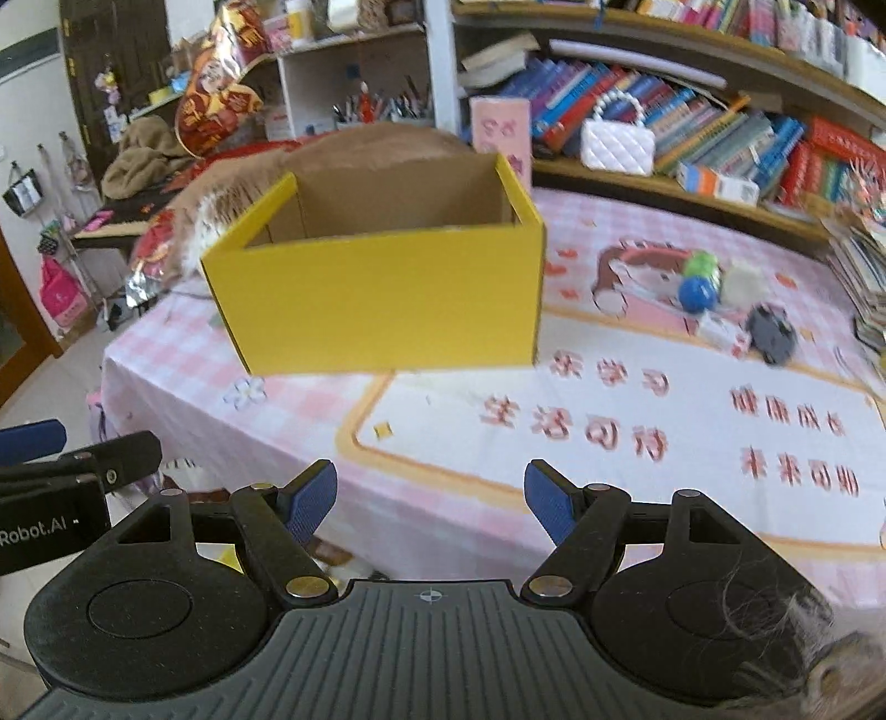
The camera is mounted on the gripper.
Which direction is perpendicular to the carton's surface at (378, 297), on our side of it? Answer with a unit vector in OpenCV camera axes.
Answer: x=-0.01, y=0.67, z=-0.74
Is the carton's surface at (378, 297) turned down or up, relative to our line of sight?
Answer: Down.
